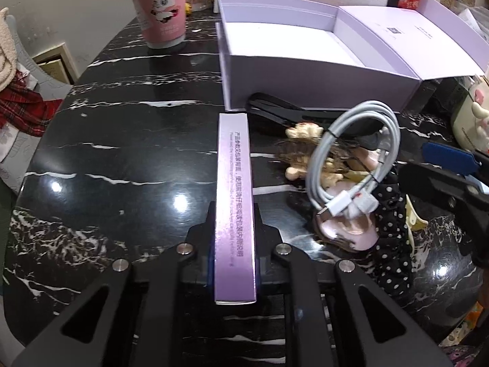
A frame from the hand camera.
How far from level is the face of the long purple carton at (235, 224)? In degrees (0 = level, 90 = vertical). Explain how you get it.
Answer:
Normal (right, down, forward): x=0.05, y=-0.43, z=-0.90
Up: x=0.08, y=-0.43, z=-0.90
Result: 1 deg.
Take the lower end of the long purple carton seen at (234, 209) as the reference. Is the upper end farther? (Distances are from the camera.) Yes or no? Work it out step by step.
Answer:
Ends: upper (233, 113); lower (234, 304)
Axis, lower to upper (right, down, forward): x=-0.03, y=-0.90, z=0.43
Result: Yes.
